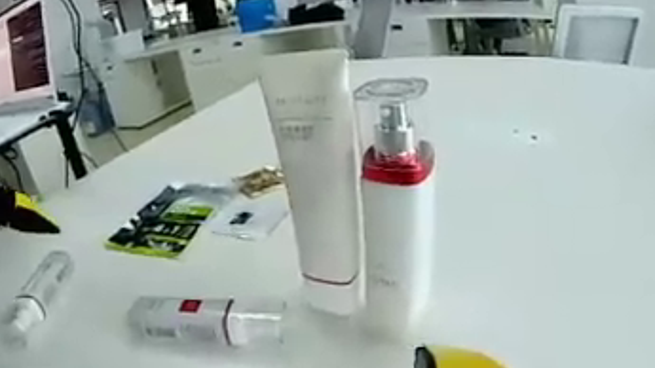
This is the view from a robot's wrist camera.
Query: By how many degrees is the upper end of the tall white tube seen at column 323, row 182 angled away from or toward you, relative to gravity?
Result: Away by 3 deg
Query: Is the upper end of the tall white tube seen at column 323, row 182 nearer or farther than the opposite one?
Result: Nearer
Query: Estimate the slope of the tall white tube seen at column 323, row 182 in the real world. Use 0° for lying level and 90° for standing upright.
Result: 86 deg
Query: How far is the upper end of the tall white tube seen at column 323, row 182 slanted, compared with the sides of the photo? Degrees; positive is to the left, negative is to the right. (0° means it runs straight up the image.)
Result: 7
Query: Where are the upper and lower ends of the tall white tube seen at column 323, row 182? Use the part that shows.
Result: column 301, row 50 and column 334, row 315
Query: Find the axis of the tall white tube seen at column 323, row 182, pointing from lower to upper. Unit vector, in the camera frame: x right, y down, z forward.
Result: (-0.11, -0.91, -0.40)
